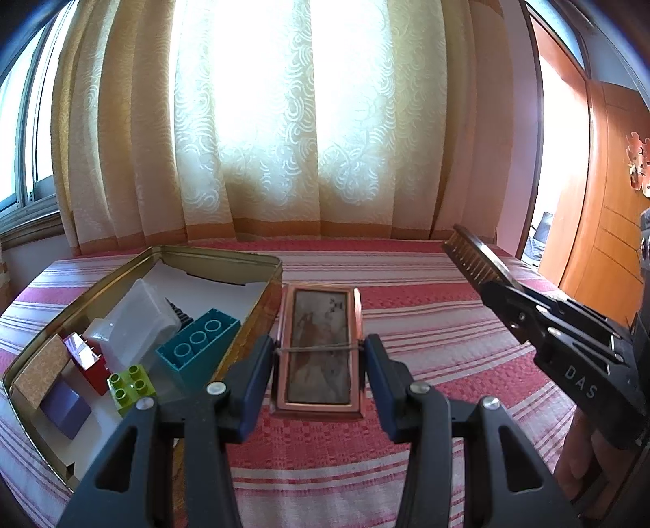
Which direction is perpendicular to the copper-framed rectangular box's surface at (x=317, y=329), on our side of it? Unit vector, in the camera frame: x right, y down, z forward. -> x=0.10, y=-0.66, z=-0.74
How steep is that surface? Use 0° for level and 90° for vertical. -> 22°
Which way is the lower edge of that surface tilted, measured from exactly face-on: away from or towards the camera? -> towards
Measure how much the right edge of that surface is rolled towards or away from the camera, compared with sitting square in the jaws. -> away by 4°
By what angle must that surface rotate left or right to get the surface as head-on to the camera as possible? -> turn it left by 5°
